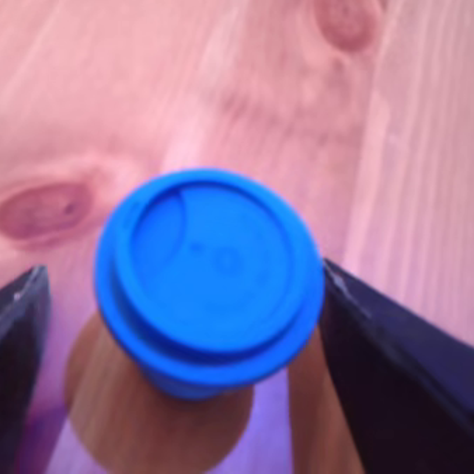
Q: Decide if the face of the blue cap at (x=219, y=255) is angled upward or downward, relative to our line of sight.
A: Up
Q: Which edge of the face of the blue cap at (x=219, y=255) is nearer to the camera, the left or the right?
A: Left
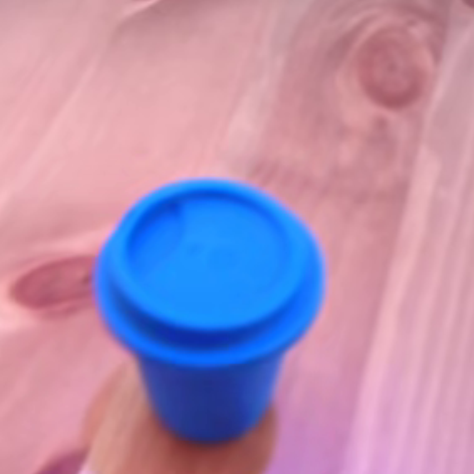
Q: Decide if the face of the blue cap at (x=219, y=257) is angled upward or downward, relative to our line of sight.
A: Up
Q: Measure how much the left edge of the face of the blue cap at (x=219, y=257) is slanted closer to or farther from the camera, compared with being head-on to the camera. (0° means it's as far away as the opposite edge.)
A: 1 deg closer
